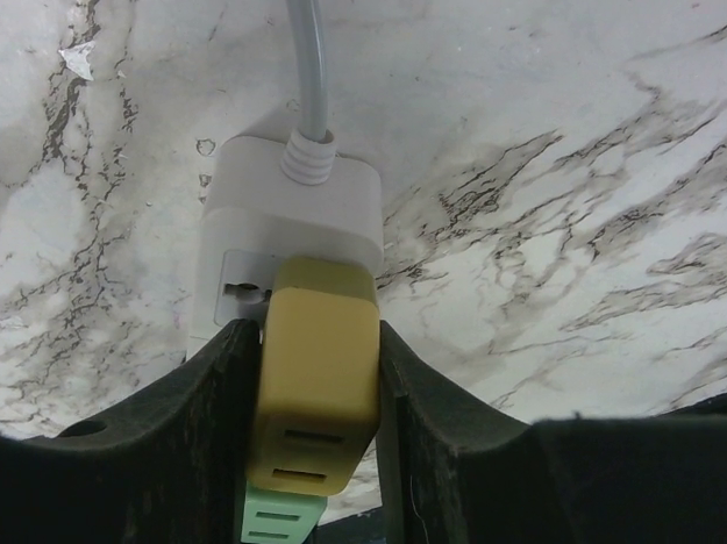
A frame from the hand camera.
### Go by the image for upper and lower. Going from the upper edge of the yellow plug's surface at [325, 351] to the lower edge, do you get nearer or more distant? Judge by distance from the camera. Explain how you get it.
Normal (right, down, forward): (0.22, -0.55, -0.81)
Result: nearer

